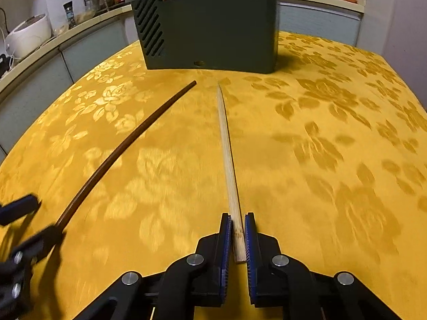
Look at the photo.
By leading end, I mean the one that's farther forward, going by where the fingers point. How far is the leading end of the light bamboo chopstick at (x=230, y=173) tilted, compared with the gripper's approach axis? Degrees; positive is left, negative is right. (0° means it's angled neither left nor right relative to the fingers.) 9
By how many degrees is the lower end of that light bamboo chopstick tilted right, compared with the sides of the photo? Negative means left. 8
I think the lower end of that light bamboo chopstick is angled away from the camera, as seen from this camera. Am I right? Nope.
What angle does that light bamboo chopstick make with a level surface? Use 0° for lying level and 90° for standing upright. 0 degrees.
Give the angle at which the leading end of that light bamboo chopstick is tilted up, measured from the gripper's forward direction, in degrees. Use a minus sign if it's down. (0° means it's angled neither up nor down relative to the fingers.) 37
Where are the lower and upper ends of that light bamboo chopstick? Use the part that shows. (x=242, y=262) and (x=218, y=83)
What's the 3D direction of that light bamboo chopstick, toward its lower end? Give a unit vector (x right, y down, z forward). x=0.05, y=0.75, z=-0.66
